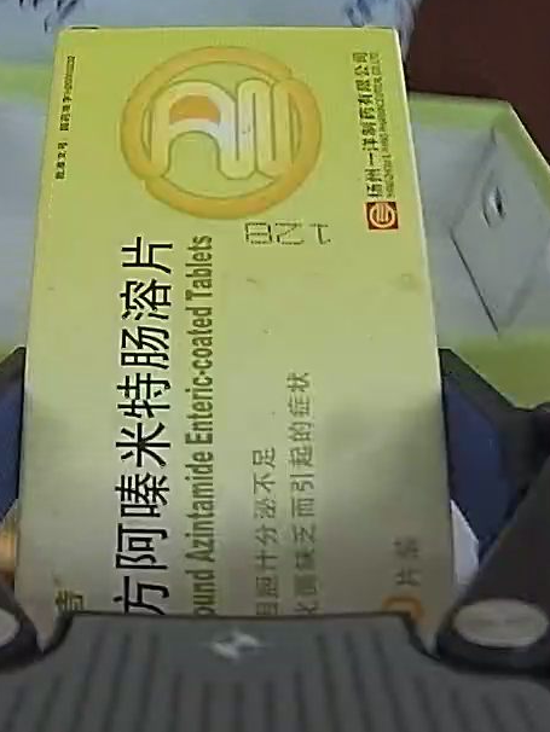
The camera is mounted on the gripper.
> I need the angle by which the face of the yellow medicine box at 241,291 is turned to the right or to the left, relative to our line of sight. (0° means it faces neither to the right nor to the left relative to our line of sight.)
1 deg to the right
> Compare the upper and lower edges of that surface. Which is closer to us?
the lower edge
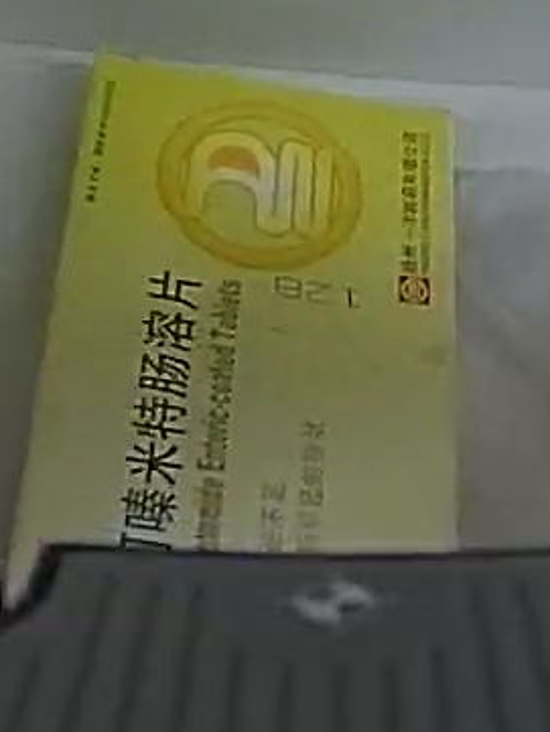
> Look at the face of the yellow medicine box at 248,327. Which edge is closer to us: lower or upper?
the lower edge
